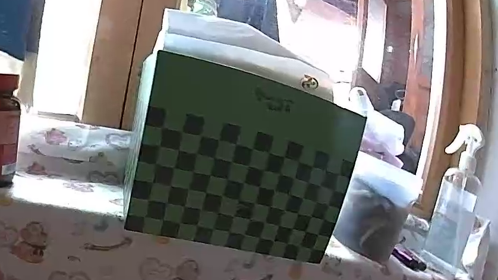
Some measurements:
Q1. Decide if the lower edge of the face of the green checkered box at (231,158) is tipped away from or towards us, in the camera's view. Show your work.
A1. Normal (right, down, forward): x=0.33, y=0.16, z=-0.93
Result: Away from us

